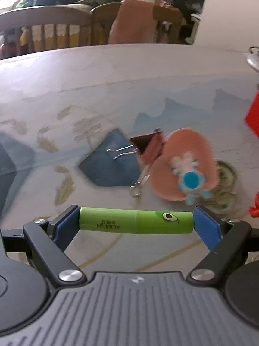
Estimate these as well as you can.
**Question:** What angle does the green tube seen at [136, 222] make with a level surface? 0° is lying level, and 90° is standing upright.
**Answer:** 3 degrees

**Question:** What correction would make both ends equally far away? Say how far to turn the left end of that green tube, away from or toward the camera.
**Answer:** turn it away from the camera by 3 degrees

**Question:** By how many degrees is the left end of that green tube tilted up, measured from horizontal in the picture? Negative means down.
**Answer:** 3

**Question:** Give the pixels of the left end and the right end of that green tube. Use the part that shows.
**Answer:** [79, 217] and [193, 224]

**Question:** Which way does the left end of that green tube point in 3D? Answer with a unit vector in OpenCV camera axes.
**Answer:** x=-1.00, y=-0.07, z=-0.01

